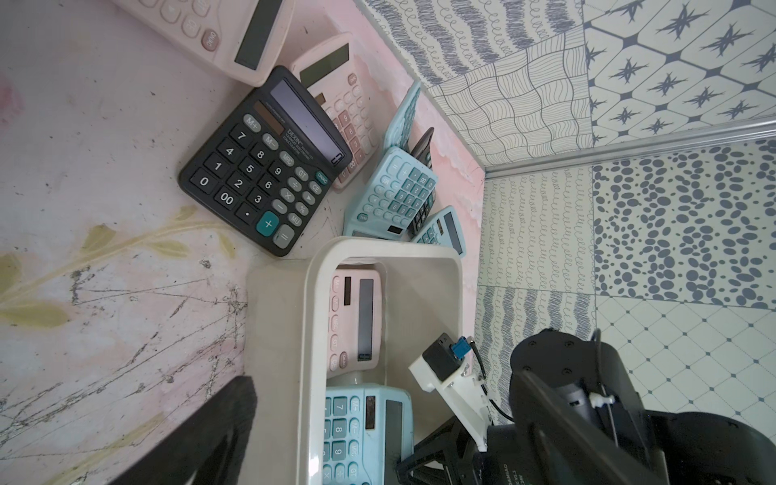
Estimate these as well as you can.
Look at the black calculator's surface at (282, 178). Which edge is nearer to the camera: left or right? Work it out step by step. Normal (right, down, forward): x=0.74, y=0.11, z=-0.66
Result: Left.
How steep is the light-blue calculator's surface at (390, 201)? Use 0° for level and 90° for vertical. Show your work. Normal (right, down, forward): x=0.56, y=0.61, z=-0.56
Up: x=0.78, y=-0.01, z=-0.62
Result: 39°.
